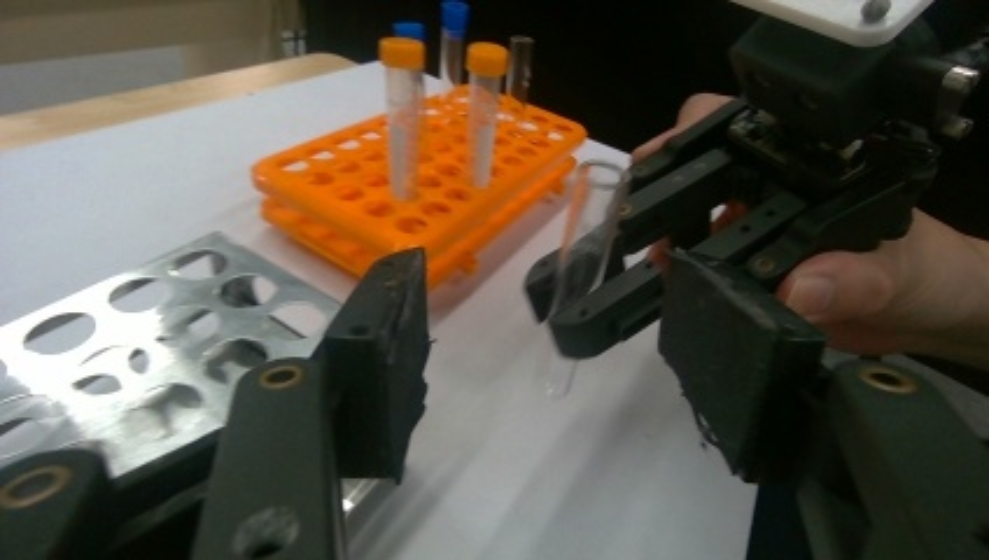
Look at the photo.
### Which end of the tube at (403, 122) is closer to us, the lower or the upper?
The upper end

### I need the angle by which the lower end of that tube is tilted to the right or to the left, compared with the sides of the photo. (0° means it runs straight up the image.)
1 degree to the left

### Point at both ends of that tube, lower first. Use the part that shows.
(403, 199) and (404, 38)

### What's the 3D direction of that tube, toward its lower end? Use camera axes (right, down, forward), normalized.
(-0.11, 0.82, 0.57)

